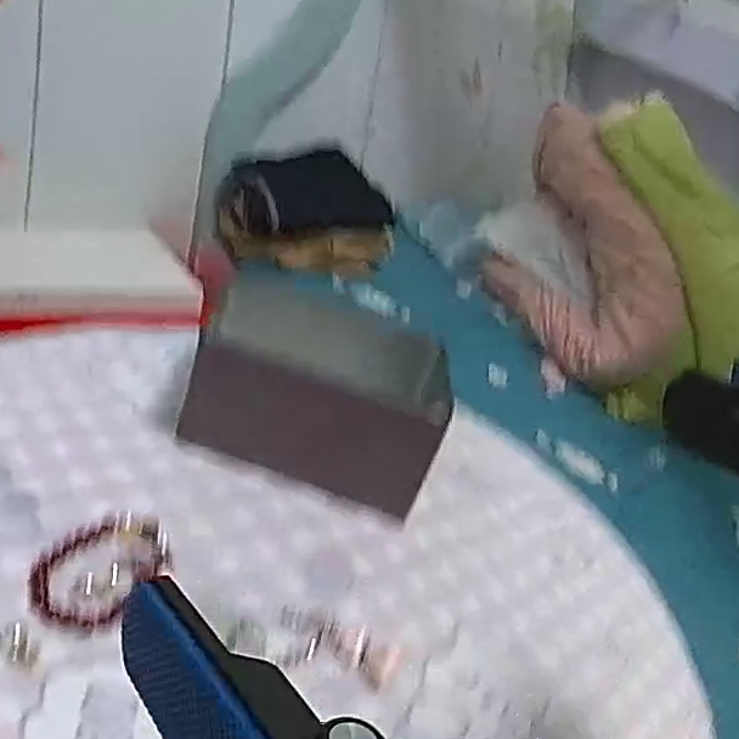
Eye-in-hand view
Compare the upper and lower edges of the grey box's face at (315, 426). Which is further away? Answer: Lower.
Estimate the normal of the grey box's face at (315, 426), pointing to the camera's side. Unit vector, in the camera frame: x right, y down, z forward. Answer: (-0.03, 0.44, -0.90)
